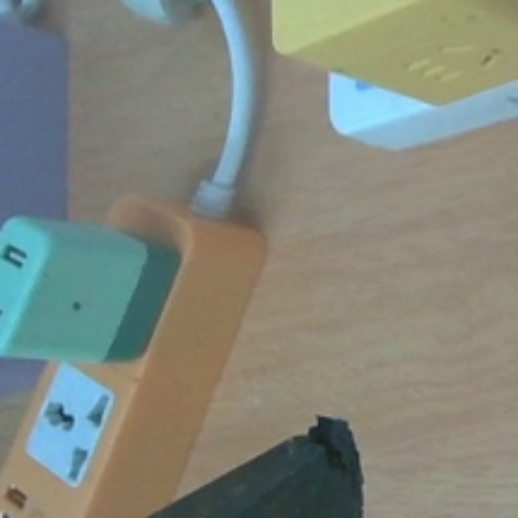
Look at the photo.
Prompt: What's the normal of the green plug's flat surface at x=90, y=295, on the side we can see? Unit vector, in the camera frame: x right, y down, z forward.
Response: x=0.58, y=0.31, z=-0.75

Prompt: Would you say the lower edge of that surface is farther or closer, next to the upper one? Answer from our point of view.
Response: farther

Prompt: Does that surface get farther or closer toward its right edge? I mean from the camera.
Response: farther

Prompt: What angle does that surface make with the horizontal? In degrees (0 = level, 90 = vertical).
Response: 89 deg

